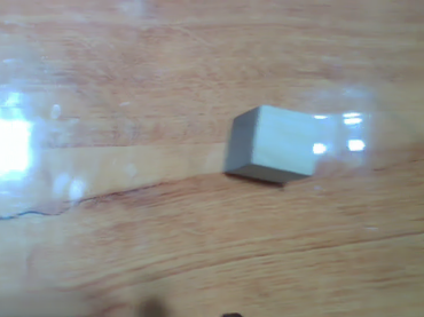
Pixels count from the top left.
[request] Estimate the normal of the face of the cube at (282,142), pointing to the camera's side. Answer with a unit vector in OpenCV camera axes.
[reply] x=0.35, y=-0.09, z=-0.93
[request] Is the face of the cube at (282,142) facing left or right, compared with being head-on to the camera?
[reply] right
